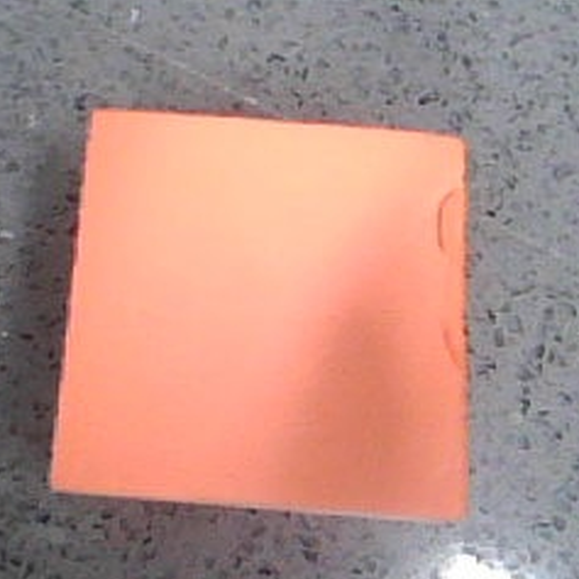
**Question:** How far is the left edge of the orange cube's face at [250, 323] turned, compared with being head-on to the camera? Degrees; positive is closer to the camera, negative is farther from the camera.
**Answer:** 4

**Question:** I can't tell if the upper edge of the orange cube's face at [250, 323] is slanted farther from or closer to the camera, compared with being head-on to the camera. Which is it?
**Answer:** farther

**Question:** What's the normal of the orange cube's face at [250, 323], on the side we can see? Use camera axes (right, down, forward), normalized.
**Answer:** (0.10, -0.19, -0.98)

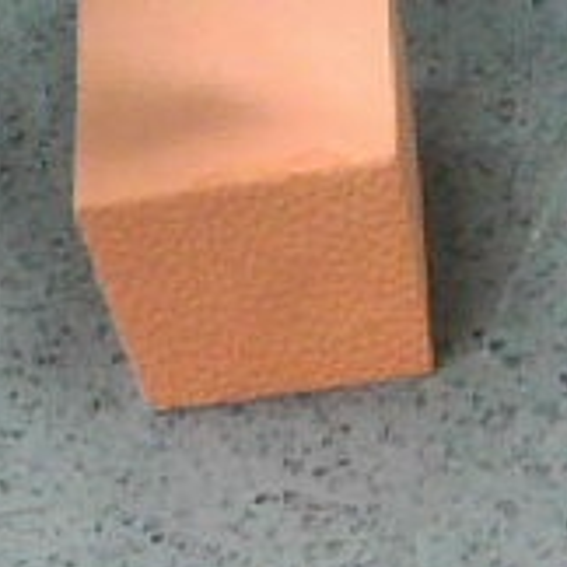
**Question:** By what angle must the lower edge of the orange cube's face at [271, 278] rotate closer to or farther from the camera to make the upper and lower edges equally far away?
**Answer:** turn it 47° closer to the camera

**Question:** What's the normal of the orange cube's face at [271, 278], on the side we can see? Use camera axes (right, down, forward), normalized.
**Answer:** (0.02, 0.73, -0.68)

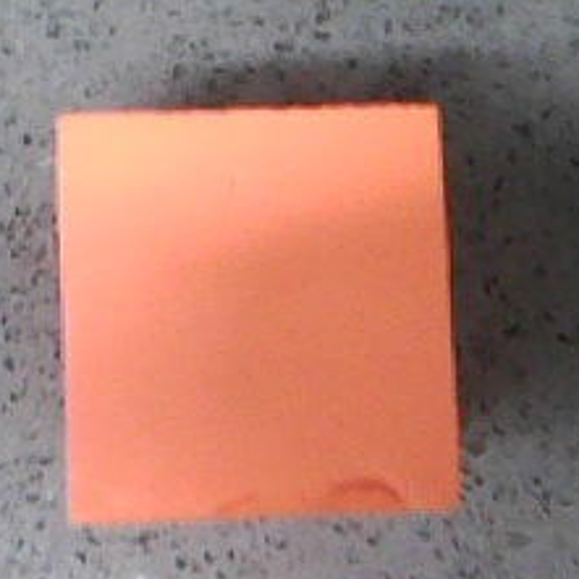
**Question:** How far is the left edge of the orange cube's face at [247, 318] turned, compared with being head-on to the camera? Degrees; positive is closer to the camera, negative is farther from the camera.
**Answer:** 3

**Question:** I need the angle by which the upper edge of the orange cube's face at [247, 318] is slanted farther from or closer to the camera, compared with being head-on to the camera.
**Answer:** 2° farther

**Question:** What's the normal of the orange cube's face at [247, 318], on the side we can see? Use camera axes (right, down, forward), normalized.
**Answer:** (0.08, -0.06, -1.00)

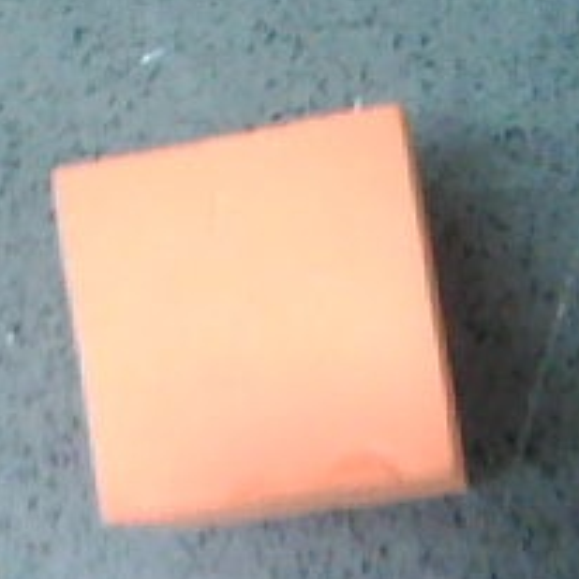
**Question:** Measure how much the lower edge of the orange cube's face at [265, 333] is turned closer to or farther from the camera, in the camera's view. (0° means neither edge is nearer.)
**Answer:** 7° closer

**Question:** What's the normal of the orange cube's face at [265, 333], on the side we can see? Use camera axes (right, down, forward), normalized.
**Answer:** (-0.14, -0.15, -0.98)

